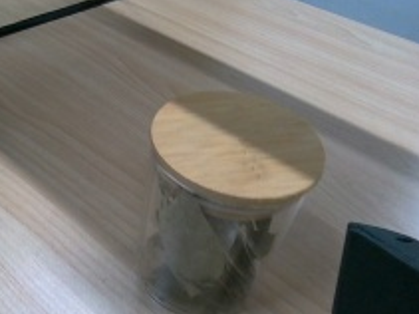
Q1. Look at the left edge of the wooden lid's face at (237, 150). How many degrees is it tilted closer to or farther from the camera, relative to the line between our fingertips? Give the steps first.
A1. Normal (right, down, forward): x=0.18, y=-0.77, z=-0.62
Line between the fingertips: x=0.98, y=0.02, z=0.21
Result: Closer to the camera by 2 degrees.

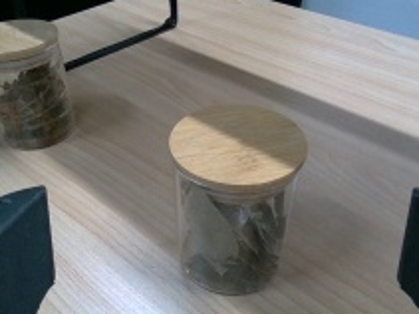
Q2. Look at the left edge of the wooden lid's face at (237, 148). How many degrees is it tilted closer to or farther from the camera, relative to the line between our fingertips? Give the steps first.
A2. Normal (right, down, forward): x=0.00, y=-0.79, z=-0.62
Line between the fingertips: x=1.00, y=0.01, z=0.06
Result: Farther from the camera by 3 degrees.

